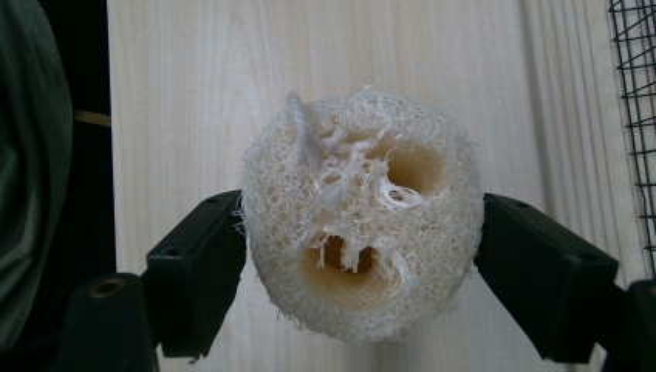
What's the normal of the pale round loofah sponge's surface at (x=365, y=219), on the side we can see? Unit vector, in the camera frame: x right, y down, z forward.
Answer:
[0.07, 0.06, -1.00]
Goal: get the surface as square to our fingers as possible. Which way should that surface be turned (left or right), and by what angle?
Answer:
turn it 3 degrees left
